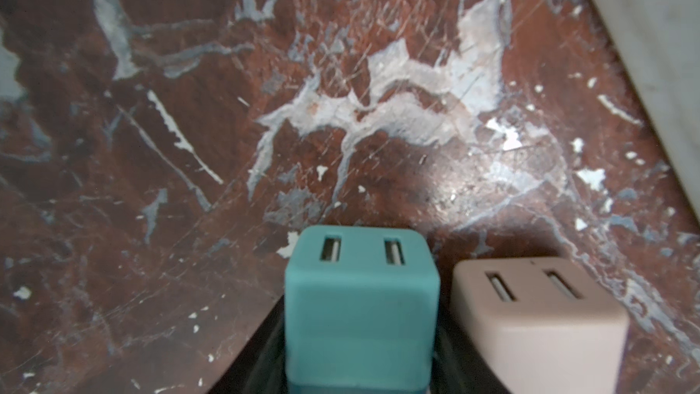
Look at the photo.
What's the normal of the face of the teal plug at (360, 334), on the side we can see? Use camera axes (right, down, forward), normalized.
(-0.03, 0.28, -0.96)
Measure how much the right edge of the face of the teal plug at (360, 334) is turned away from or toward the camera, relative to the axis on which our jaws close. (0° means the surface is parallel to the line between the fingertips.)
1 deg toward
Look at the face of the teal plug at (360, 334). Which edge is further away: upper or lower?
lower
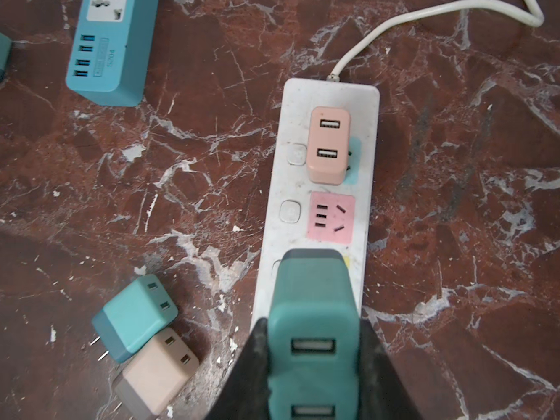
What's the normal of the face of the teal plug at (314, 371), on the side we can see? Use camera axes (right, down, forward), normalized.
(-0.11, 0.17, -0.98)
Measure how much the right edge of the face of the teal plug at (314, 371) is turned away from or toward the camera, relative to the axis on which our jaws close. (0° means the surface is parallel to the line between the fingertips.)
1 deg toward
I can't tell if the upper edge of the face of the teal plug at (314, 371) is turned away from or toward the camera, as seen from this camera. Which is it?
toward
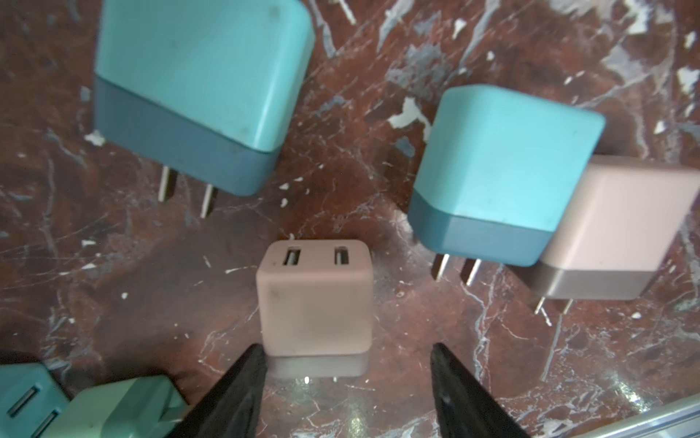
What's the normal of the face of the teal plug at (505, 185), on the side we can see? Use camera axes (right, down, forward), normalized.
(0.04, 0.37, -0.93)
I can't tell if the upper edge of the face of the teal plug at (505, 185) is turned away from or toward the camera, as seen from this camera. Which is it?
toward
